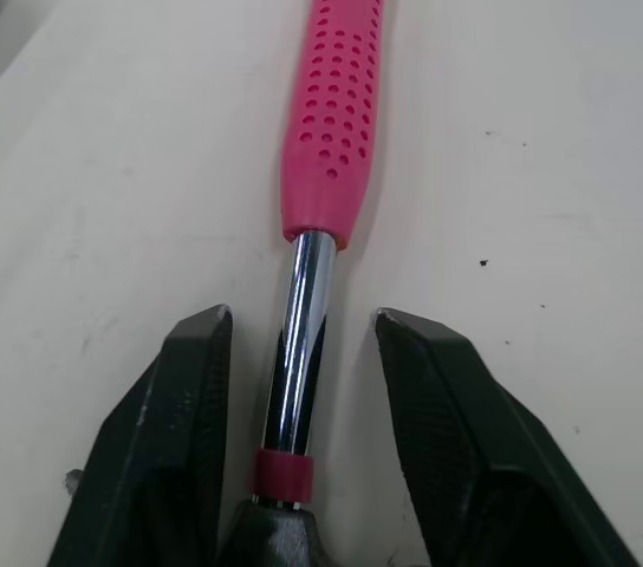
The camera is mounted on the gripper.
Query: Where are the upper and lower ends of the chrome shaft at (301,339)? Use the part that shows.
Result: (319,231) and (283,451)
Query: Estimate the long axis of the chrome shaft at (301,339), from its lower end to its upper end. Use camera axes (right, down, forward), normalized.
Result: [0.13, -0.89, 0.44]
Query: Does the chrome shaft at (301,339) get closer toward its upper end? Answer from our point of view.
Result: no
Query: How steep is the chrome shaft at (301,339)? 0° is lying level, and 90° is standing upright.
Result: 4°
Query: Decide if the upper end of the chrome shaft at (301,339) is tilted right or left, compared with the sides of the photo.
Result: right
